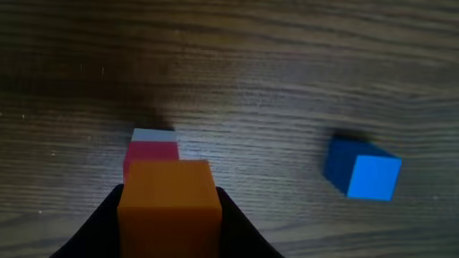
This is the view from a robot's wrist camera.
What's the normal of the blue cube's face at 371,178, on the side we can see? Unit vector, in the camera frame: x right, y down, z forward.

x=0.18, y=0.28, z=-0.94

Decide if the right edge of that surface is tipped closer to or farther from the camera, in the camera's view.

Farther from the camera

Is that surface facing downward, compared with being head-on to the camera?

Yes

